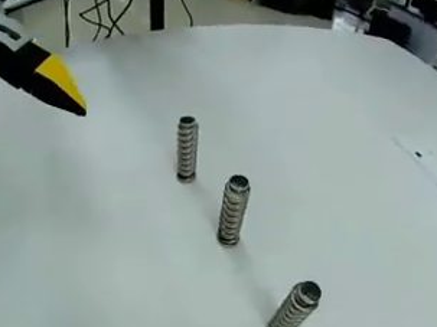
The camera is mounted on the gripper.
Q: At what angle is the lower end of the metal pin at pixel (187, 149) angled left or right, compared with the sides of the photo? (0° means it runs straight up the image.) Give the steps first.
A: Ends: lower (186, 182); upper (188, 115)
Result: 2 degrees left.
